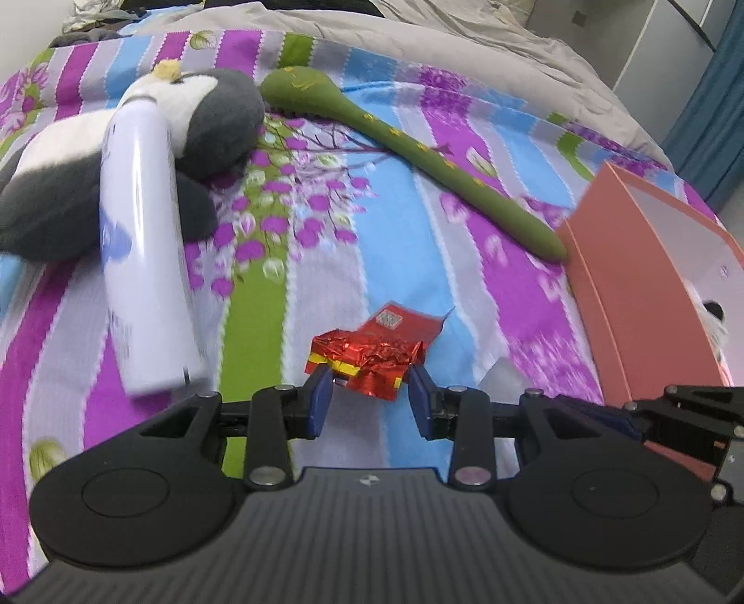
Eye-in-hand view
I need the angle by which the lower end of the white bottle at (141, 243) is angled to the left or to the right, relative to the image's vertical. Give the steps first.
Ends: lower (169, 390); upper (140, 95)
Result: right by 6 degrees

